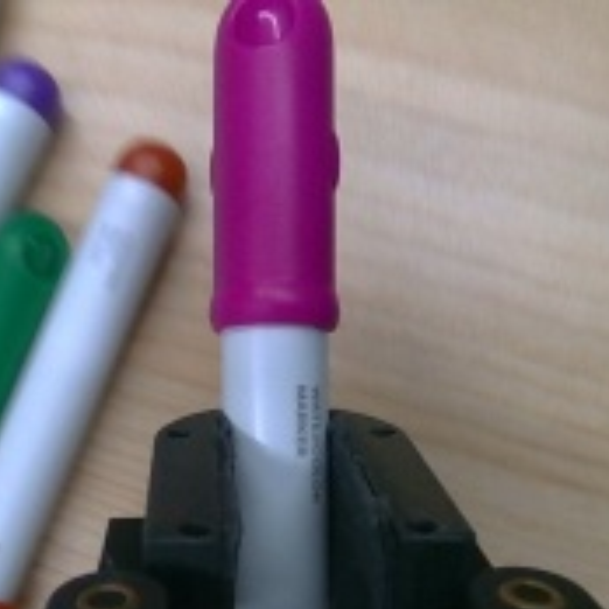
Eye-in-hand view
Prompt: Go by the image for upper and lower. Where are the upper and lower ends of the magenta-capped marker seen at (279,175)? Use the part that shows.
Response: (283,0) and (275,331)

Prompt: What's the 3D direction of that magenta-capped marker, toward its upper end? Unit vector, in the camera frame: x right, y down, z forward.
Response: x=0.02, y=-0.99, z=0.13

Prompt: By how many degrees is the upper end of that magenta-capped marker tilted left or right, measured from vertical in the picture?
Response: 1 degree right

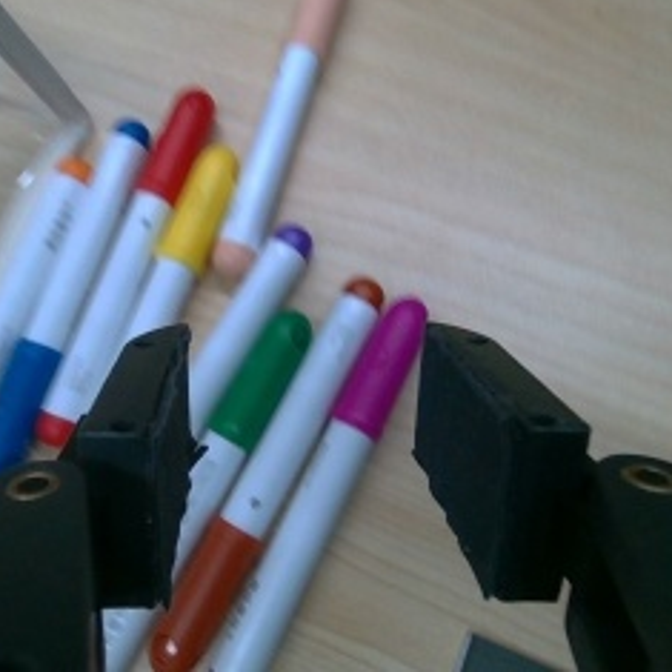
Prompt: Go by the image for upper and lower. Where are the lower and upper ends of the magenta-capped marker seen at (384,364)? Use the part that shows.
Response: (351,429) and (417,299)

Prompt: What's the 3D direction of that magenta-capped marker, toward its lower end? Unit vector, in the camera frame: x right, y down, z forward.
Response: x=-0.45, y=0.85, z=-0.28

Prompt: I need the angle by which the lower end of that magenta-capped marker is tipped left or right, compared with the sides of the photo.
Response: 27 degrees left

